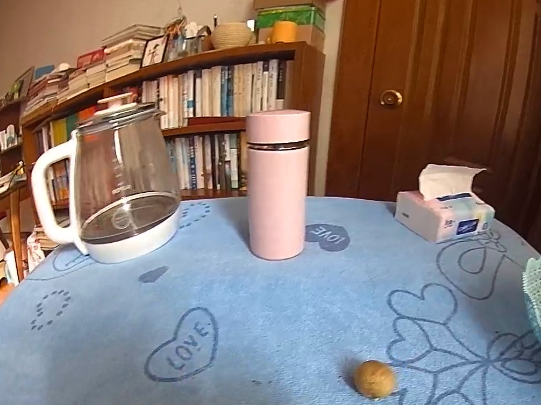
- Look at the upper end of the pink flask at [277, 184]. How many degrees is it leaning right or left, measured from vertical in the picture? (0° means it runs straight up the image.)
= Right by 1 deg
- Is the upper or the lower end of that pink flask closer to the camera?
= The upper end
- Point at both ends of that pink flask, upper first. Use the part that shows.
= [280, 109] and [277, 260]
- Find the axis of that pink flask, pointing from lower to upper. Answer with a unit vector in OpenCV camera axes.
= (-0.02, -0.94, -0.35)
